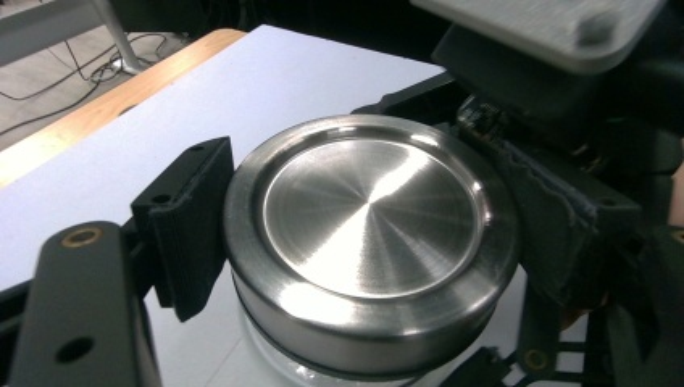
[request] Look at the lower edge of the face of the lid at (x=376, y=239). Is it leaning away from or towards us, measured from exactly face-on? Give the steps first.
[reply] Normal (right, down, forward): [0.00, -0.66, -0.76]
Result: towards us
